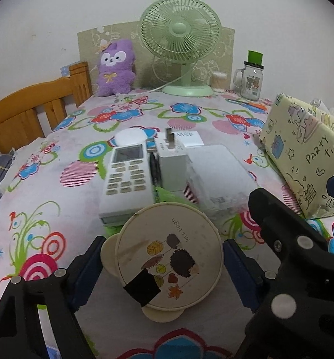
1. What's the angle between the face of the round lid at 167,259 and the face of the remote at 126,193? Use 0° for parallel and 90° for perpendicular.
24°
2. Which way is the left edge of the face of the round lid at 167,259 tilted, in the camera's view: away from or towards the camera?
towards
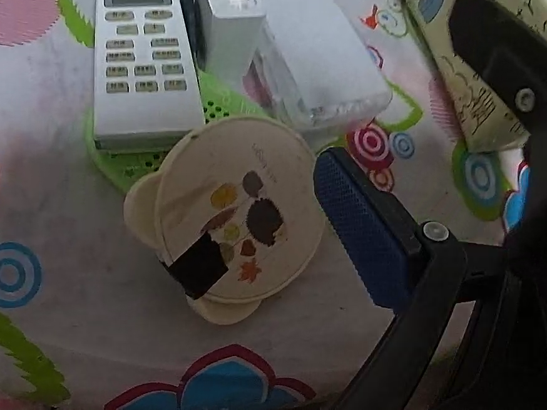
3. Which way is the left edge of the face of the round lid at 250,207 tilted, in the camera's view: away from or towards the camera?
towards
